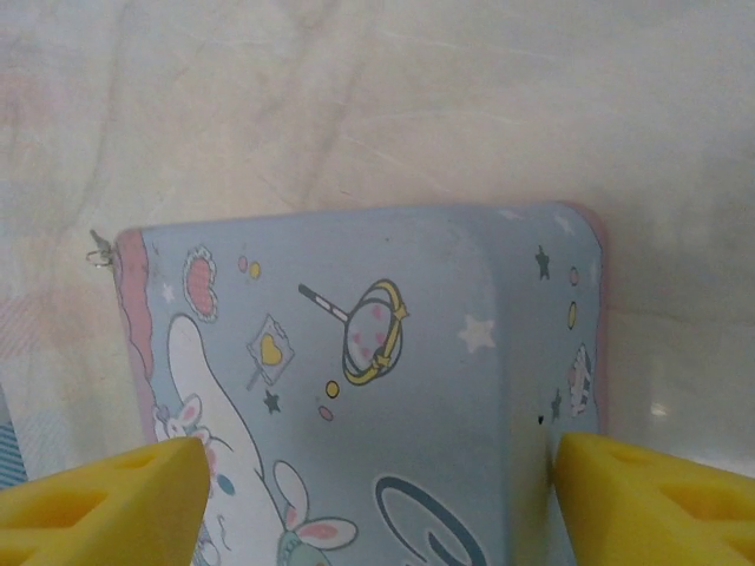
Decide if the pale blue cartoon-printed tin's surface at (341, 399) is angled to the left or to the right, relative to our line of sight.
To the left.
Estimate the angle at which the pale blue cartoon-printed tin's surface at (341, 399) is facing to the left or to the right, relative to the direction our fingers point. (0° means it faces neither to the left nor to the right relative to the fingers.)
To the left by 38°.
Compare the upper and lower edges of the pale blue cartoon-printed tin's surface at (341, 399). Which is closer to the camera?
The upper edge.
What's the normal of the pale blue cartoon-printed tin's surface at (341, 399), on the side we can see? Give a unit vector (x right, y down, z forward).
x=-0.60, y=0.16, z=-0.78
